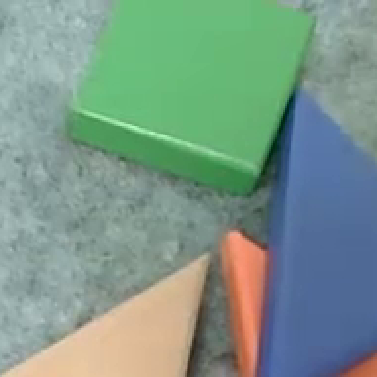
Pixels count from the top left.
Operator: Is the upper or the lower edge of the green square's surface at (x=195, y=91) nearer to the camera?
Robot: The lower edge.
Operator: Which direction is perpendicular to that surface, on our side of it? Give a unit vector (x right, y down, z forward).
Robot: [0.11, -0.51, -0.85]
